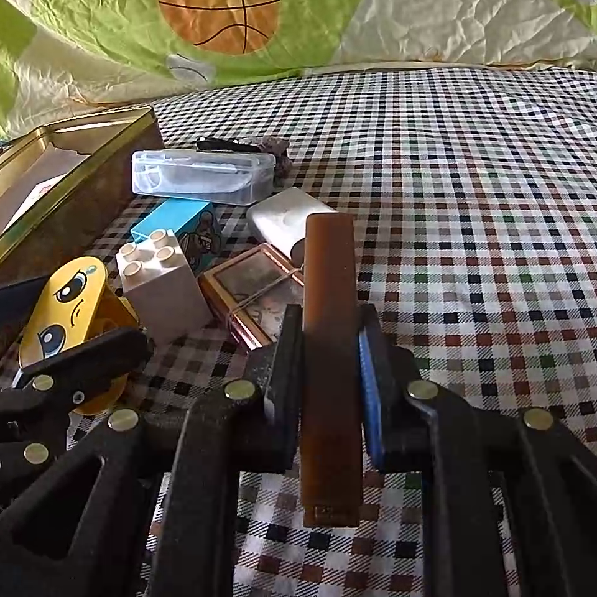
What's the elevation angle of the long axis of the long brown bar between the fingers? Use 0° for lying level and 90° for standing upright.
19°

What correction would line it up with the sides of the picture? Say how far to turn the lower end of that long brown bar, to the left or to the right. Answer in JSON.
{"turn": "right", "degrees": 1}

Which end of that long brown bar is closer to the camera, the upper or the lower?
Lower

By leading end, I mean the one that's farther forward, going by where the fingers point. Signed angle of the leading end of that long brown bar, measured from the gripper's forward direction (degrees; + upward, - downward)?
41

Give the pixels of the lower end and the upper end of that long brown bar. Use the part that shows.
(328,526) and (332,213)

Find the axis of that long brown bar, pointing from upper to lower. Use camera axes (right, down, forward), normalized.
x=-0.05, y=0.93, z=-0.37

